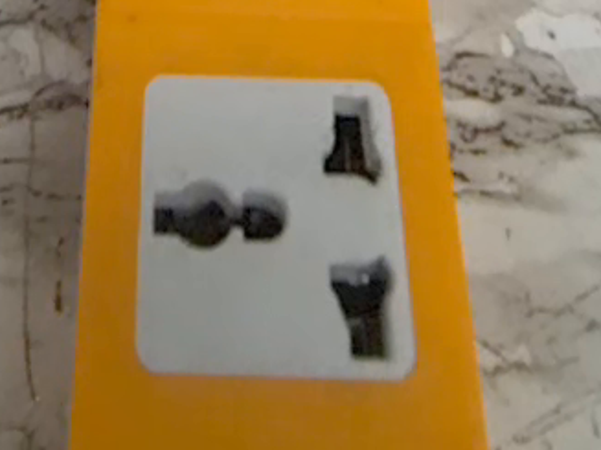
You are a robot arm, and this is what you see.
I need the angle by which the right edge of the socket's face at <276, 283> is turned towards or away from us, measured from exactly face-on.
Away from us by 6 degrees.

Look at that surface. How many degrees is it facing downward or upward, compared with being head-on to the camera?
Upward by 18 degrees.

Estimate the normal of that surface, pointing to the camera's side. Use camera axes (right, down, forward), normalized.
(0.12, -0.34, -0.93)

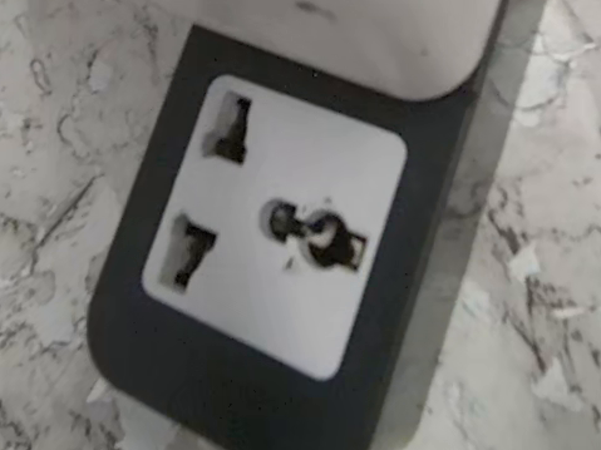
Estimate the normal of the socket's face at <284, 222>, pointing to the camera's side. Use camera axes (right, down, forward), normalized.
(-0.32, -0.06, -0.95)

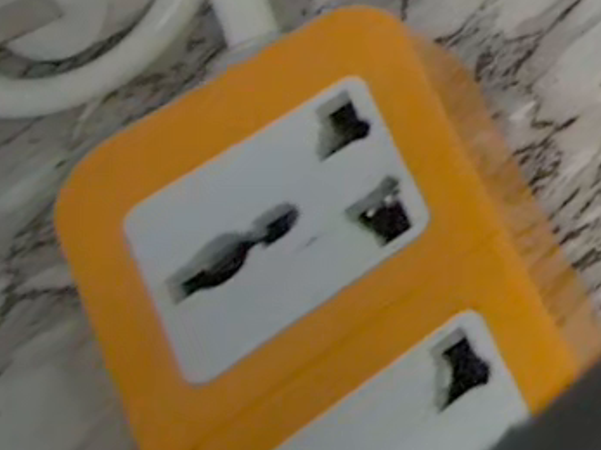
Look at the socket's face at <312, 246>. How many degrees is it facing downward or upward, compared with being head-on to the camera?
Upward by 17 degrees.

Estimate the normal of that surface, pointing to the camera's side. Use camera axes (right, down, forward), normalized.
(-0.42, -0.27, -0.87)

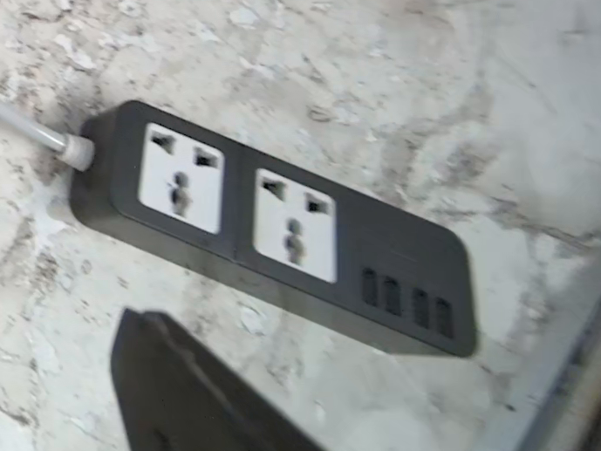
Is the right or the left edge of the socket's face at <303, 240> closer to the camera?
The left edge.

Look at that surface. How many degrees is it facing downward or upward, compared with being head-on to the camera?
Upward by 11 degrees.

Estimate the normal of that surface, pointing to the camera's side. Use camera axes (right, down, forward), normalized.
(0.68, -0.15, -0.72)

